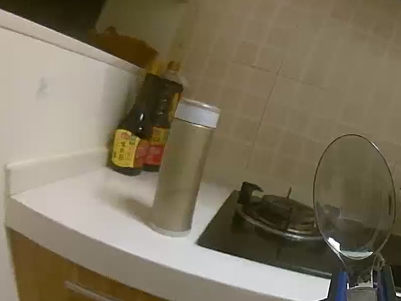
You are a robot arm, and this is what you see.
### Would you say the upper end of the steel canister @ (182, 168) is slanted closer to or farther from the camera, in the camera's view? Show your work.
Ends: upper (202, 102); lower (168, 235)
Axis, lower to upper (right, down, forward): x=0.28, y=-0.96, z=-0.10
Result: Closer to the camera

